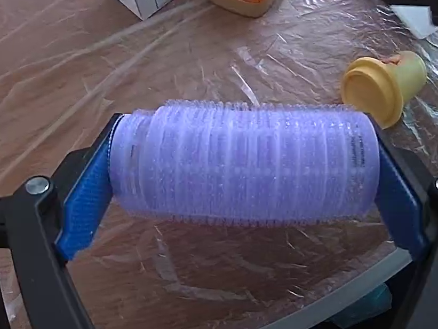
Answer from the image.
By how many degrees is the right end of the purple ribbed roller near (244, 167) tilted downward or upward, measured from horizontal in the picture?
0 degrees.

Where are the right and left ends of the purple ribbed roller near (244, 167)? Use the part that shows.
(379, 160) and (109, 159)

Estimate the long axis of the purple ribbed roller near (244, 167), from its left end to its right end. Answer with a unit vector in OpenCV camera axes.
[1.00, 0.02, -0.05]

